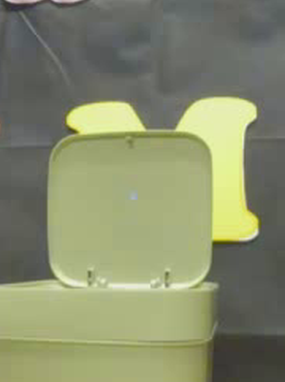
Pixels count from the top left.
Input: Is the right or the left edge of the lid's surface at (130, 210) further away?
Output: left
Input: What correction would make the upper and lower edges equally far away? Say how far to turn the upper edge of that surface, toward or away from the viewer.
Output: turn it 1° toward the viewer
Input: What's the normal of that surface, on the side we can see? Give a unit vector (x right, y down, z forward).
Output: [-0.14, -0.07, -0.99]
